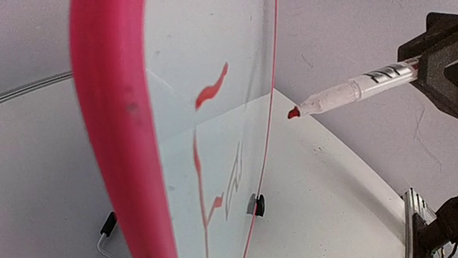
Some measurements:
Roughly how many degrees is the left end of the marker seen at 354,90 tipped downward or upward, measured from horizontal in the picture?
down by 20 degrees

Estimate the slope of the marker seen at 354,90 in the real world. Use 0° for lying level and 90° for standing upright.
39 degrees

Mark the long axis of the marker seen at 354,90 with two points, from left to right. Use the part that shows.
287,115 and 422,66

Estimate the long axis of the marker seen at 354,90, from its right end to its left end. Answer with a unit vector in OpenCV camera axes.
(-0.92, 0.38, -0.06)

